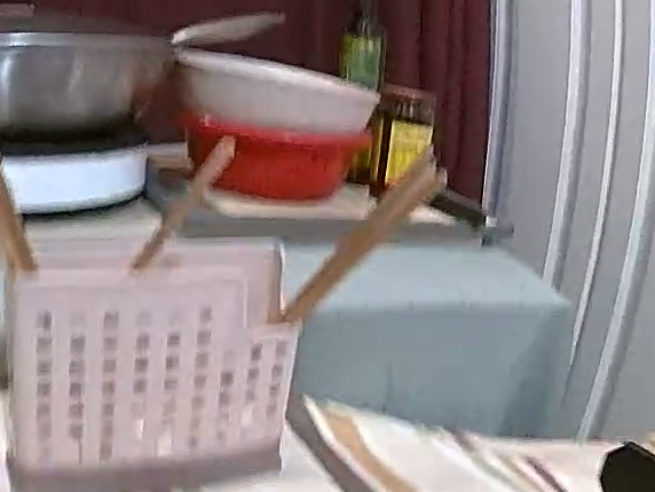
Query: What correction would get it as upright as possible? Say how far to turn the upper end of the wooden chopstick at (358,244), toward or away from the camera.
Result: turn it away from the camera by 6°
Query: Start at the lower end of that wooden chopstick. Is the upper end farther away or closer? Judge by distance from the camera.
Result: closer
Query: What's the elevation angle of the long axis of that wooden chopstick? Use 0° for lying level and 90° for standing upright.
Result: 54°
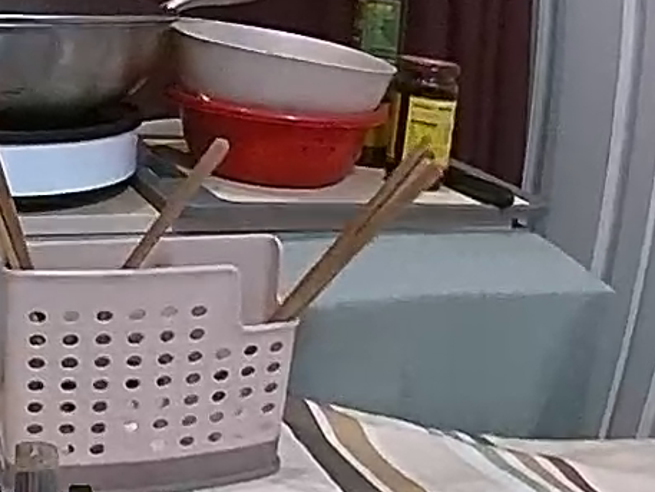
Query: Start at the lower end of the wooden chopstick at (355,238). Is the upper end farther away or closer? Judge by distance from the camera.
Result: closer
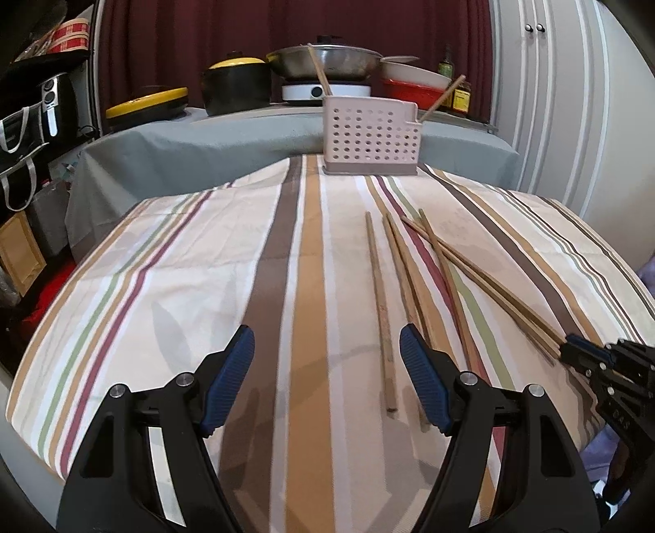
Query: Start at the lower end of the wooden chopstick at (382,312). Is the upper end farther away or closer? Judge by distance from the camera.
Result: farther away
